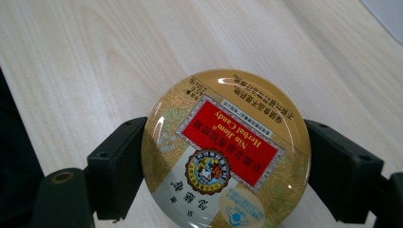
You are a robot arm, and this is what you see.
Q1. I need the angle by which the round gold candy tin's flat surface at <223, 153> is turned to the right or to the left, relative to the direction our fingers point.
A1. To the left by 4°

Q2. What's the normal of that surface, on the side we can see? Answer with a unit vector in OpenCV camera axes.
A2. [-0.05, -0.19, -0.98]

